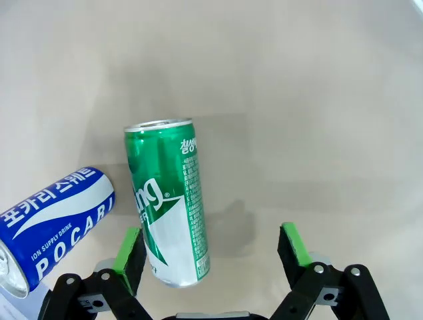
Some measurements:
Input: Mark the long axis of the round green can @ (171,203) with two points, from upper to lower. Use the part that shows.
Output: (159,120) and (186,286)
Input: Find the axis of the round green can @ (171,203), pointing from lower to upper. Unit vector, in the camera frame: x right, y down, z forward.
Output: x=-0.09, y=-0.97, z=-0.23
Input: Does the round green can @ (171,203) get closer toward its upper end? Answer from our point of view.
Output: Yes.
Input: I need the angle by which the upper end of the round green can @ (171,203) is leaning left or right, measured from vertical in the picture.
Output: Left by 9°.
